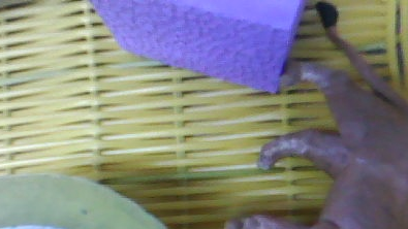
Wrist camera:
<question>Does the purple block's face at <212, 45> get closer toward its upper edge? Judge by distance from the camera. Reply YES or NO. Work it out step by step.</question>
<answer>Normal (right, down, forward): [-0.29, 0.93, -0.24]
Result: YES</answer>
